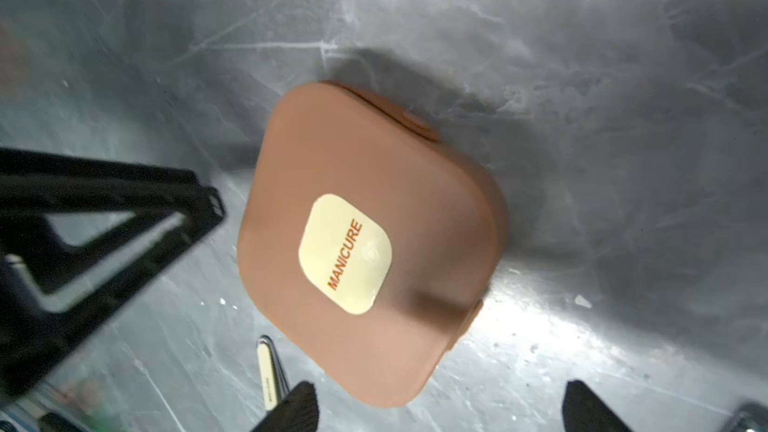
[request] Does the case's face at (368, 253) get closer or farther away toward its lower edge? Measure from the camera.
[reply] farther away
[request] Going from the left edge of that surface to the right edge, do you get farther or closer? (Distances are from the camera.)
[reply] closer
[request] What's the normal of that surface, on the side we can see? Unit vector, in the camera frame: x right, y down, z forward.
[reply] [-0.47, 0.17, -0.87]
